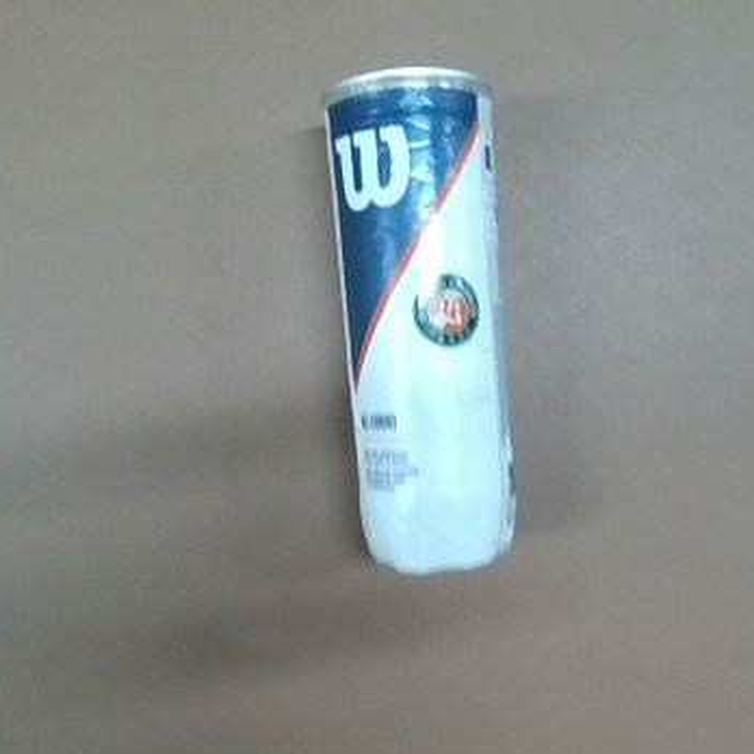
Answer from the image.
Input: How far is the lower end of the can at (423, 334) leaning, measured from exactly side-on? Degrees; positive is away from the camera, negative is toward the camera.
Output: 1
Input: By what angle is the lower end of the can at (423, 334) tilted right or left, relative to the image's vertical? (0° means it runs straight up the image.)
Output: 5 degrees right
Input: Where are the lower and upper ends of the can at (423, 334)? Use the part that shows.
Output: (443, 571) and (401, 68)
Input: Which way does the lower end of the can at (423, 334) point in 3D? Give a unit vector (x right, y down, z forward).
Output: (0.09, 0.99, 0.06)
